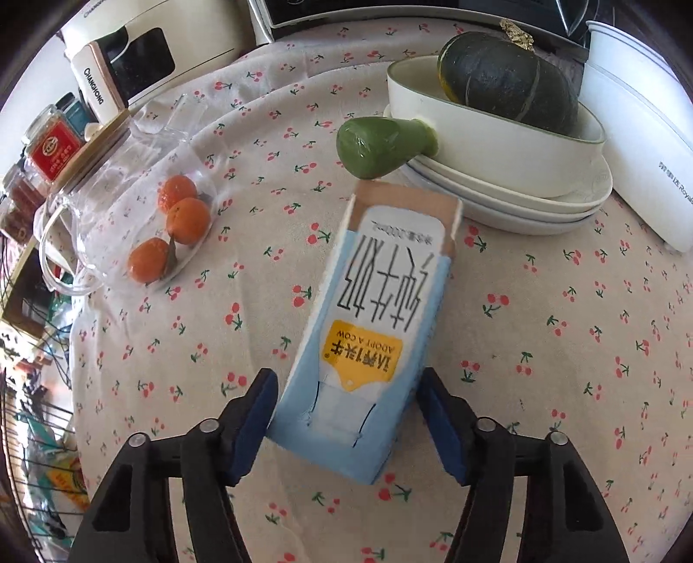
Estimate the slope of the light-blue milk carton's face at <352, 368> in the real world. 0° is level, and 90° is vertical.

10 deg

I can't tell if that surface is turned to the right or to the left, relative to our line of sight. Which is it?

to the left

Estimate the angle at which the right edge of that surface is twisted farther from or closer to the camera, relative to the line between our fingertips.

10 deg closer to the camera

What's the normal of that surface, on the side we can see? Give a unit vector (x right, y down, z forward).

x=-0.18, y=-0.31, z=-0.93

